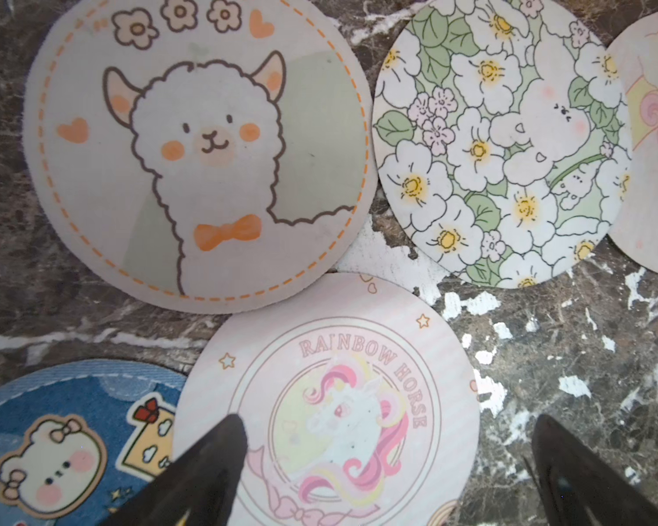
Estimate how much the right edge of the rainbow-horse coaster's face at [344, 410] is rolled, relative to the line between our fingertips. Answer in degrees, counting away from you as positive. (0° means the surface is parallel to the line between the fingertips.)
10
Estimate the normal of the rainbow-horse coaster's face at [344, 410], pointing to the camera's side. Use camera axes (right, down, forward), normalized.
(-0.03, 0.03, -1.00)
